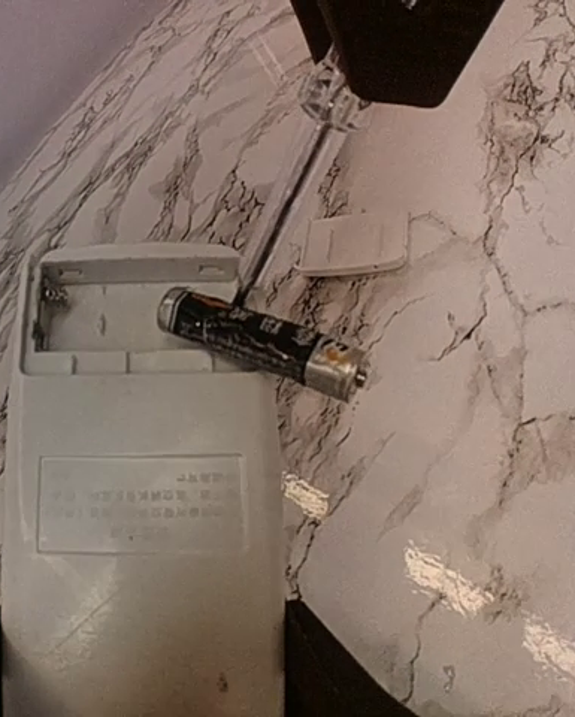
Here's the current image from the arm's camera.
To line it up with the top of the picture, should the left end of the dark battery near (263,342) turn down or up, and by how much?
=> turn it 20° down
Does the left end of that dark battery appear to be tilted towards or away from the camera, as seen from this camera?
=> away from the camera
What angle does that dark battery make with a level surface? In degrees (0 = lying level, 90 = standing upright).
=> 15°
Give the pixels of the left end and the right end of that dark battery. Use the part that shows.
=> (159,306) and (365,380)
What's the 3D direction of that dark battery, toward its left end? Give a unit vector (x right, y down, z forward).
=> (-0.89, -0.32, 0.31)
